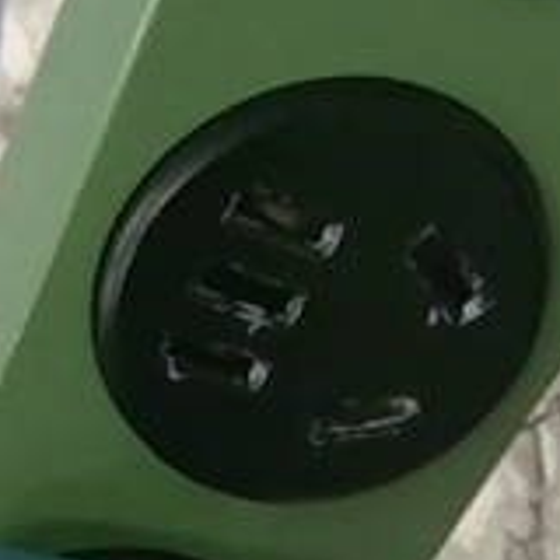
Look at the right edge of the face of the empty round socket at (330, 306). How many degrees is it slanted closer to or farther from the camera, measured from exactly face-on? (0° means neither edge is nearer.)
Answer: Farther by 8 deg
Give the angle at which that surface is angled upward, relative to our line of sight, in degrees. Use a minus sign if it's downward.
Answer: -24
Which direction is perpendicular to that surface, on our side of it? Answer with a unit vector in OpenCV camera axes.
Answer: [0.10, 0.39, -0.91]
